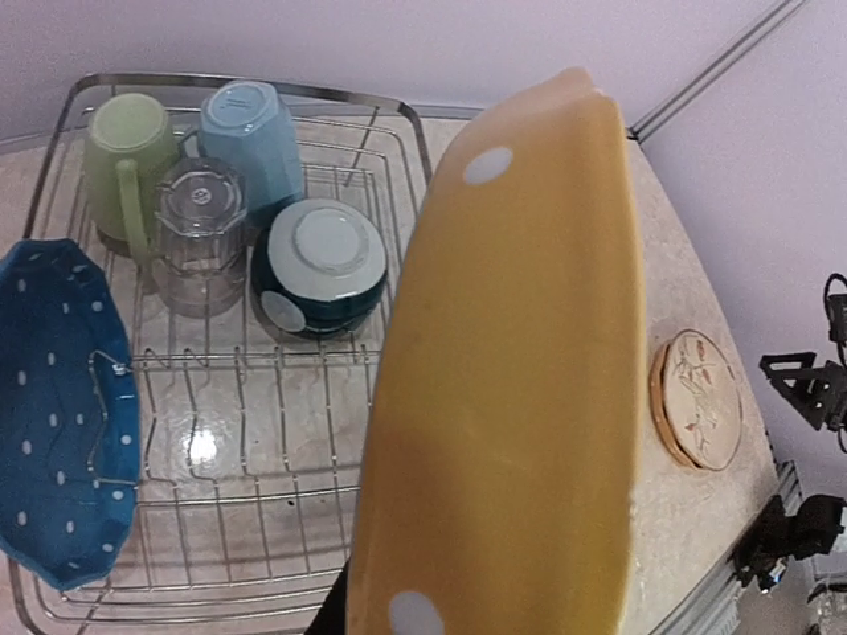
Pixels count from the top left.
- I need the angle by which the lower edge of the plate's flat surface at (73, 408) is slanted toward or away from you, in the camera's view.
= 4° toward
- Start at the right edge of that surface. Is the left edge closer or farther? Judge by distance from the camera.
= Closer
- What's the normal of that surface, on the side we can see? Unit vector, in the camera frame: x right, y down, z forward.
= [0.98, -0.08, 0.16]
